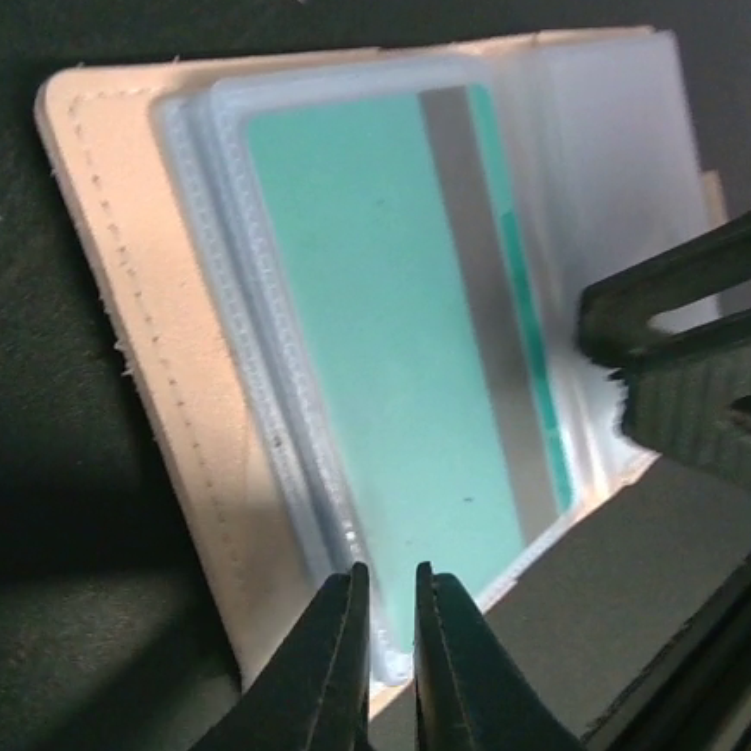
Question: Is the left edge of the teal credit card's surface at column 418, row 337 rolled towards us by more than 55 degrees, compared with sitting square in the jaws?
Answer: no

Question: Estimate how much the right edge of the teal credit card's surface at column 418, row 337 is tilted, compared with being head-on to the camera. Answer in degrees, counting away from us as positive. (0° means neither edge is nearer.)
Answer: 45

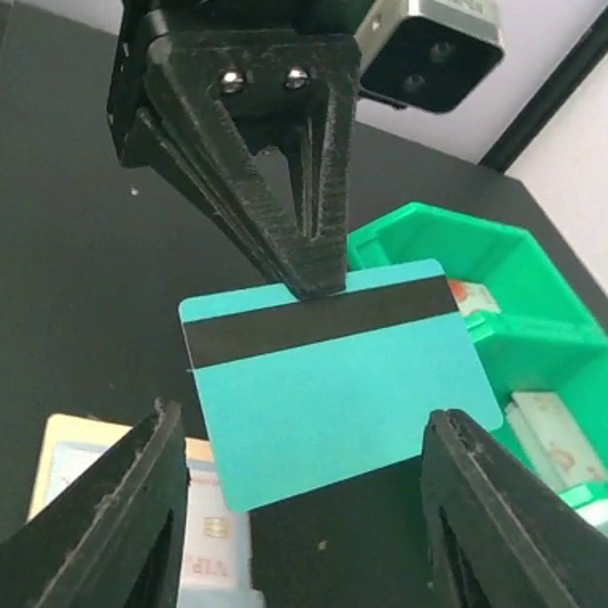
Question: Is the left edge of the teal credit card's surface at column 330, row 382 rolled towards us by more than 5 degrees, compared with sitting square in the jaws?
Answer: yes

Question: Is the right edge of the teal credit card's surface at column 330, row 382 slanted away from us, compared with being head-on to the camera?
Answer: yes

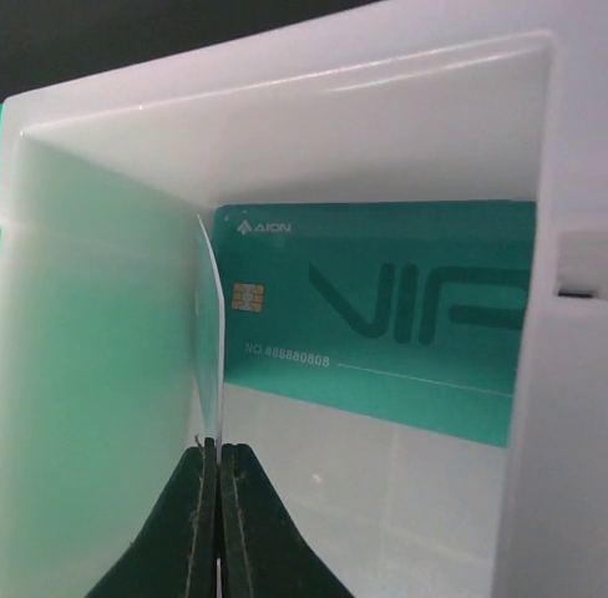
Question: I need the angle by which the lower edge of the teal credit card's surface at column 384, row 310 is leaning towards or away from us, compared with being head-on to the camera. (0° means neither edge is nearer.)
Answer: 2 degrees towards us

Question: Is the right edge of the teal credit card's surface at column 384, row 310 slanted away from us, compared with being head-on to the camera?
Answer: no

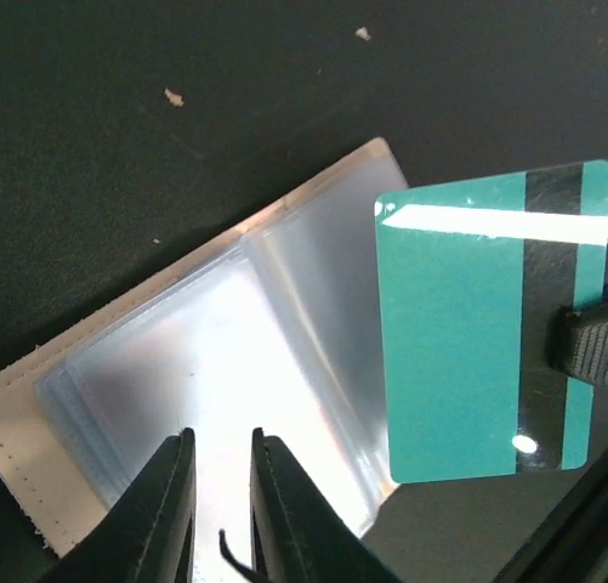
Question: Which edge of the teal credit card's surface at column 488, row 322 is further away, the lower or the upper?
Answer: the lower edge

